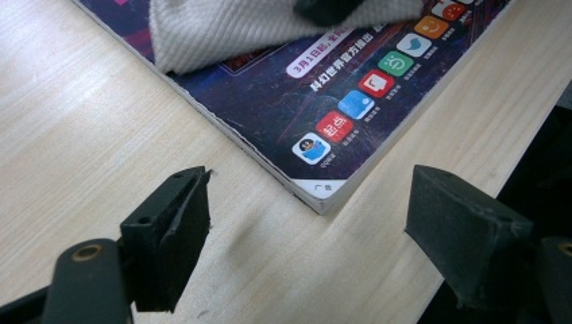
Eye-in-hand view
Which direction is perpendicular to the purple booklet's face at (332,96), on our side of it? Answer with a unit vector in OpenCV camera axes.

(-0.13, -0.44, -0.89)

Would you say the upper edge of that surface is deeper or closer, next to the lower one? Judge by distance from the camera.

Deeper

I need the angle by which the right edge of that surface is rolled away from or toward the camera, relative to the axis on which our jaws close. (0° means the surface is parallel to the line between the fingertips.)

Toward by 7°

